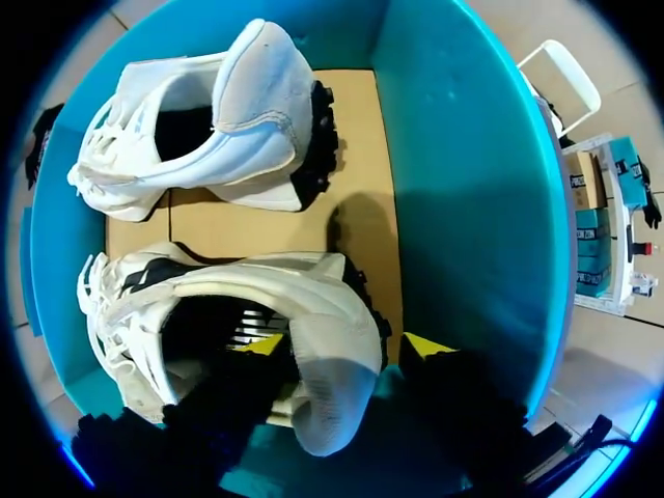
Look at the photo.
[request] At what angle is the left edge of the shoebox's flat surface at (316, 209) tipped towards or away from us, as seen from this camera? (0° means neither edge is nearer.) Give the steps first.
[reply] Normal (right, down, forward): [-0.01, 0.02, -1.00]
Result: away from us by 5°
